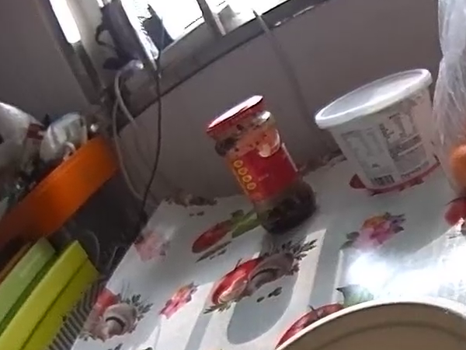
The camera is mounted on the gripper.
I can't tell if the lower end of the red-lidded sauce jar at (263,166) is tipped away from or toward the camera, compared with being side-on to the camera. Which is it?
Away
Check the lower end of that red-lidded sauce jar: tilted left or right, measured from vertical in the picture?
Right
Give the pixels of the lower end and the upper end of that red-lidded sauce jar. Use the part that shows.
(295,225) and (232,107)
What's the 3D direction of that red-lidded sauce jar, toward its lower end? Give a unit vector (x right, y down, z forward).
[0.51, 0.84, 0.20]
